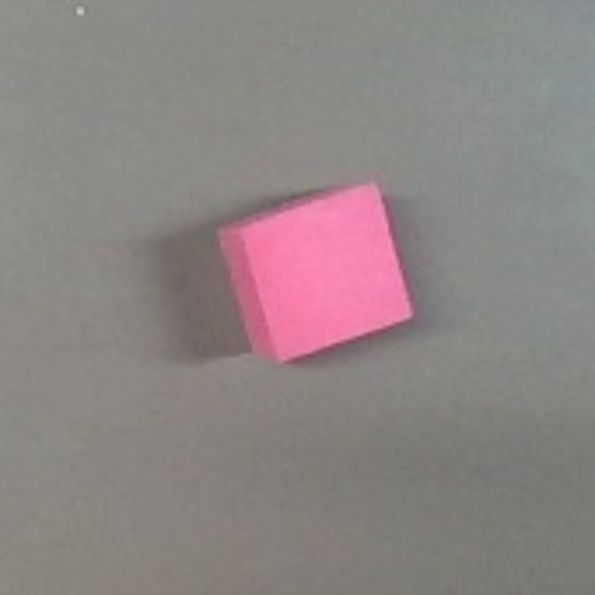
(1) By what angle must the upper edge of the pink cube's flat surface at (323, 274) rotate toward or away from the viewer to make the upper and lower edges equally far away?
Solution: 0 degrees
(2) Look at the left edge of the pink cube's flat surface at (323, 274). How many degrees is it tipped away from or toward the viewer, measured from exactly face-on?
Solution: 10 degrees toward the viewer
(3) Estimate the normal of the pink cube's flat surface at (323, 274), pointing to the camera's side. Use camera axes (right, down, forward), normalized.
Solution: x=0.15, y=0.02, z=-0.99
